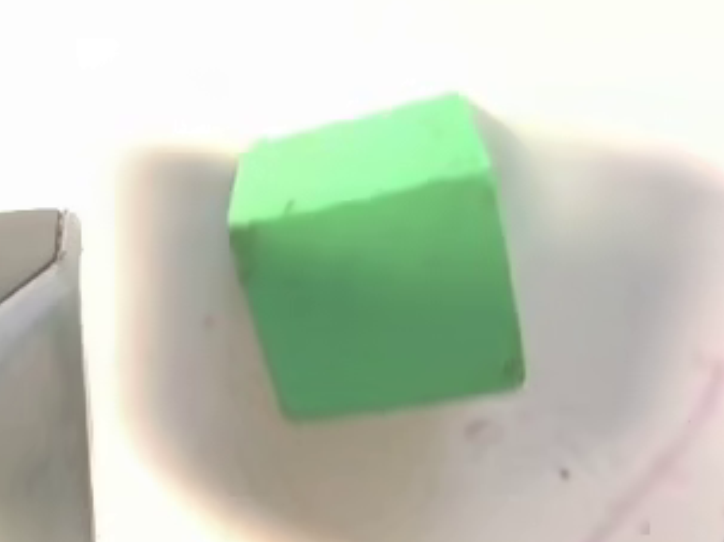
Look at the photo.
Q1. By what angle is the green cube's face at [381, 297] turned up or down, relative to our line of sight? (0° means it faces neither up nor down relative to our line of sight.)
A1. 27 degrees down

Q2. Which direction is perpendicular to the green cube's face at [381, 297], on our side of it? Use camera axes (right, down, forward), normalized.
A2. x=0.04, y=0.42, z=-0.90

